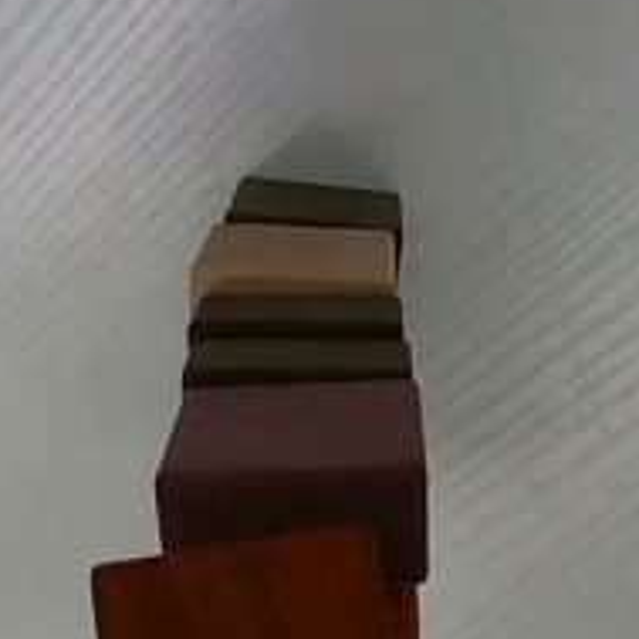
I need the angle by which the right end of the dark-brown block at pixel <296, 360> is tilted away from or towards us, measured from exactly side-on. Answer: Towards us by 3°.
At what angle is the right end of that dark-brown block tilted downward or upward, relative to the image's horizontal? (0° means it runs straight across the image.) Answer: Upward by 3°.
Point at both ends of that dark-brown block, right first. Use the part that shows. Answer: <410, 355> and <182, 365>
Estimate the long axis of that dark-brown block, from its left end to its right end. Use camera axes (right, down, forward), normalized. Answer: (1.00, -0.05, -0.04)
